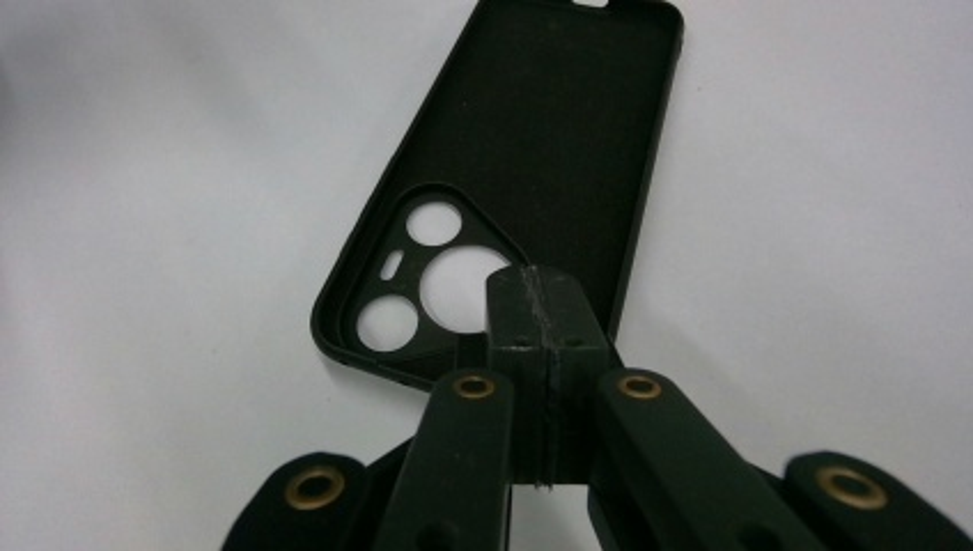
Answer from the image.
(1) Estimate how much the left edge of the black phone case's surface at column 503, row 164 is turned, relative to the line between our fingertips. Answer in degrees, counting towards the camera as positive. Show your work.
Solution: Normal (right, down, forward): [-0.05, -0.46, -0.89]
Line between the fingertips: [1.00, 0.01, 0.01]
Result: -3
